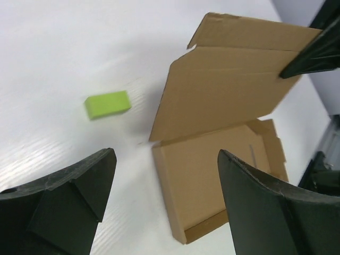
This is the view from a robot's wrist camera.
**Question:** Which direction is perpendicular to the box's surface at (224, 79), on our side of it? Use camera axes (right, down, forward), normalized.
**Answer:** (0.45, 0.72, -0.53)

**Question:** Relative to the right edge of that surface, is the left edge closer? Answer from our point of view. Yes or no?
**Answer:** yes

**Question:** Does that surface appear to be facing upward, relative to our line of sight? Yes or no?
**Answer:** no

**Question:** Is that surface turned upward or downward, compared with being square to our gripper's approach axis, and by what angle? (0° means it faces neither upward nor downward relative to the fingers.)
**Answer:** down by 3°

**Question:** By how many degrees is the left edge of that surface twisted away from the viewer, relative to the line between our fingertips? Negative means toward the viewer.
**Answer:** -28

